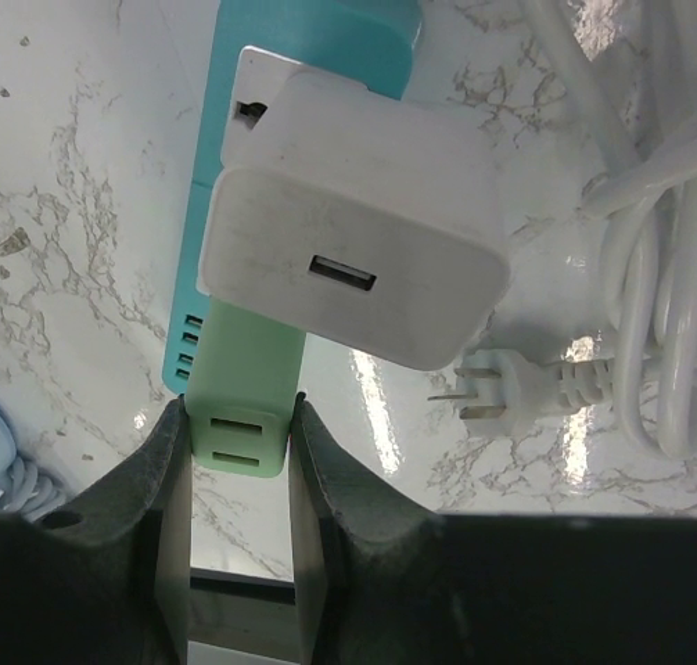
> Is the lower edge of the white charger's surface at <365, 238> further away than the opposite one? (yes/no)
yes
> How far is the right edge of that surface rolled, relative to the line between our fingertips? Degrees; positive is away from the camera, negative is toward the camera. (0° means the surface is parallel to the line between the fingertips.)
-16
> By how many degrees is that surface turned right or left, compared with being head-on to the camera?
left by 7 deg
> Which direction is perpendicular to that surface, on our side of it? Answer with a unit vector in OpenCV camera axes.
(-0.14, 0.63, -0.76)
